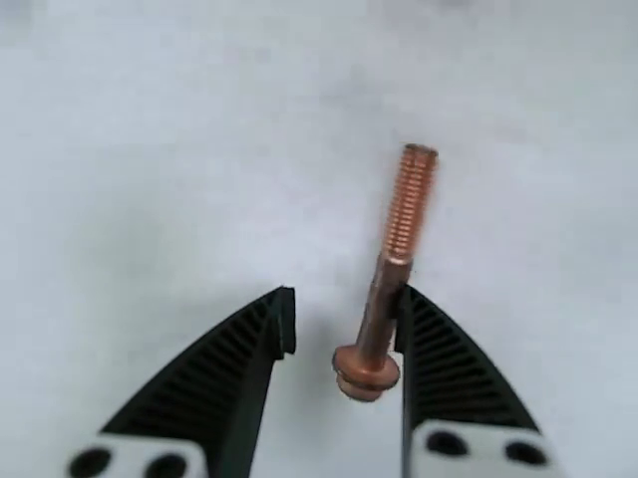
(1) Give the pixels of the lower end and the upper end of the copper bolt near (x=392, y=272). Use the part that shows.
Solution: (x=359, y=400) and (x=425, y=146)
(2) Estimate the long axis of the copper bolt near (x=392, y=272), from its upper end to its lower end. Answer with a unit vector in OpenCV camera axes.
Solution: (-0.21, 0.95, 0.22)
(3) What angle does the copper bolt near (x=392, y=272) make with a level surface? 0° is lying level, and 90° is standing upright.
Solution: 11 degrees.
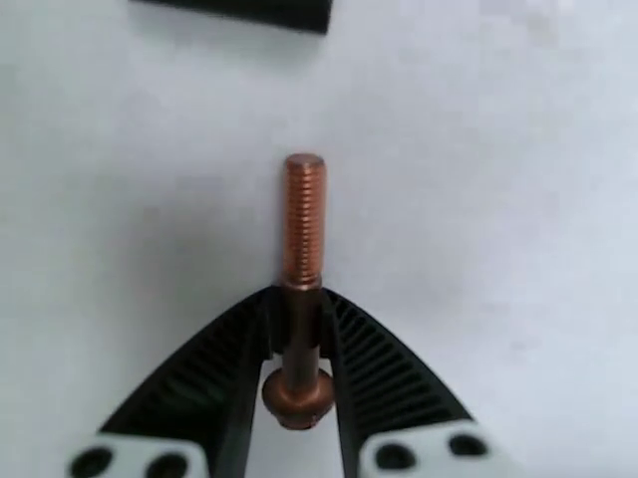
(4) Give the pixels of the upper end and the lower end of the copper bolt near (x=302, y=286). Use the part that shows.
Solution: (x=307, y=153) and (x=297, y=428)
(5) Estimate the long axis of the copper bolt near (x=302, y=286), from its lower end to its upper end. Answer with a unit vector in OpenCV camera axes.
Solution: (0.04, -0.92, -0.39)
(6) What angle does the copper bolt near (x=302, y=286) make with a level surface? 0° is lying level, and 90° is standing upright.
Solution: 7 degrees.
